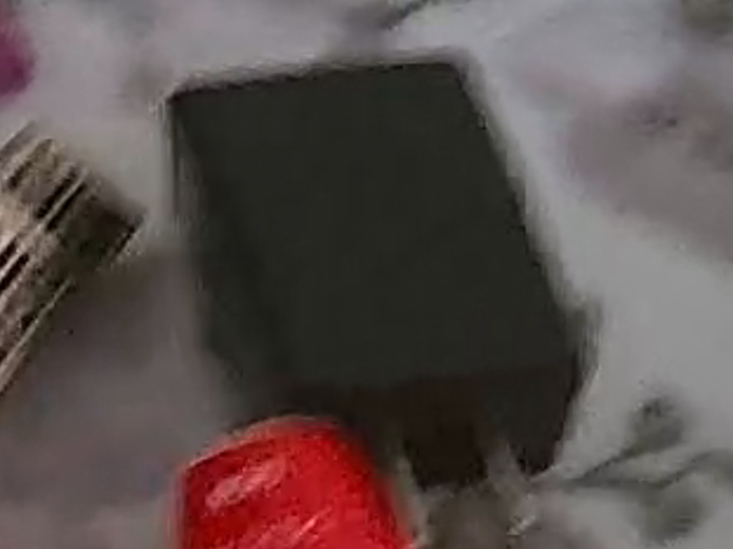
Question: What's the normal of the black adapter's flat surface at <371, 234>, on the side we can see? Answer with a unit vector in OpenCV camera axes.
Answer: x=0.14, y=-0.61, z=-0.78

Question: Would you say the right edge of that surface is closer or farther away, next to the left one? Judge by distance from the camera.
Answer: Farther away

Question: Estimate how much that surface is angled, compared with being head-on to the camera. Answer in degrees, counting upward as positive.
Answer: 40

